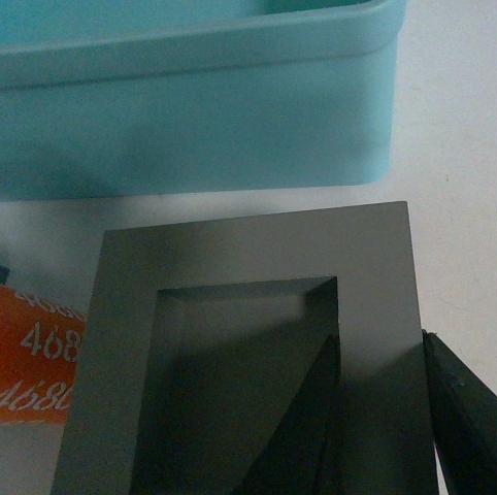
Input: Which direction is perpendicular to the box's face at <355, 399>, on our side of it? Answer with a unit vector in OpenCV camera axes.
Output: [-0.34, -0.37, -0.86]
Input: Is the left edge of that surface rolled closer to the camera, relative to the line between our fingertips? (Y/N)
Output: N
